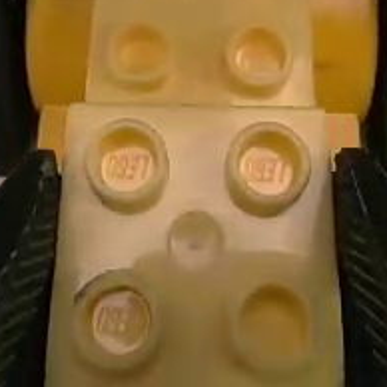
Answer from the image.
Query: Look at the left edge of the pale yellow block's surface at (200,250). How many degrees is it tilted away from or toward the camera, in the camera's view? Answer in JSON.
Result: {"direction": "toward", "degrees": 1}
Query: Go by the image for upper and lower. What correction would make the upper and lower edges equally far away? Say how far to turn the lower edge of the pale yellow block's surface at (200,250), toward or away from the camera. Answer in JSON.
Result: {"turn": "away", "degrees": 8}
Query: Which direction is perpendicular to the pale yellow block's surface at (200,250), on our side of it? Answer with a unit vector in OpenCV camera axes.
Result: [0.02, -0.19, -0.98]
